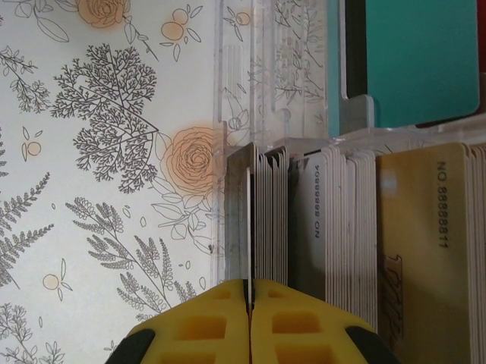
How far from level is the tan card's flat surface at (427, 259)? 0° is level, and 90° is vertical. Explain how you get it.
Normal (right, down, forward): (-0.95, -0.02, -0.31)
Up: (0.09, -0.05, -1.00)
Result: 77°
